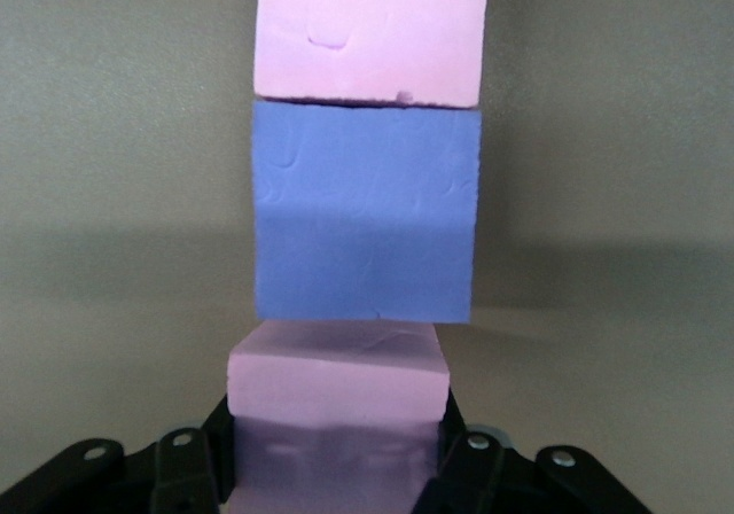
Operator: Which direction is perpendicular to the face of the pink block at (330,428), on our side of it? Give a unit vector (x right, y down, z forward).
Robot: x=-0.01, y=0.16, z=-0.99
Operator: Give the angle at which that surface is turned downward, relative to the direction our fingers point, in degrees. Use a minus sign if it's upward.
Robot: 3
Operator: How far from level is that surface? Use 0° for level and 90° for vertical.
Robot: 1°
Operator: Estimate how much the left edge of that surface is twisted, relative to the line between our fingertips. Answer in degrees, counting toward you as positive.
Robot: 0
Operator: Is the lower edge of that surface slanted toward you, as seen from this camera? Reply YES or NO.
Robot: NO
